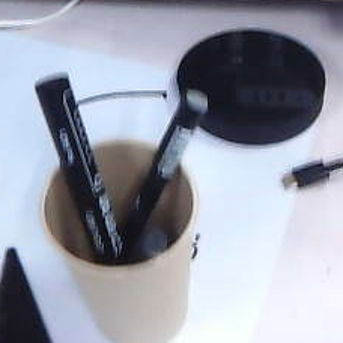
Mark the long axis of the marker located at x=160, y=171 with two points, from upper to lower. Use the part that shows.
x=198, y=91 and x=119, y=255

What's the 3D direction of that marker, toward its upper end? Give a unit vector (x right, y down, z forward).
(0.39, -0.74, -0.55)

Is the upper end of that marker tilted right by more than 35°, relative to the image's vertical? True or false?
False.

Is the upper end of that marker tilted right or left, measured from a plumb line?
Right.

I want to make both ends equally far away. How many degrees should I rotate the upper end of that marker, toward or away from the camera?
Turn it 34° away from the camera.

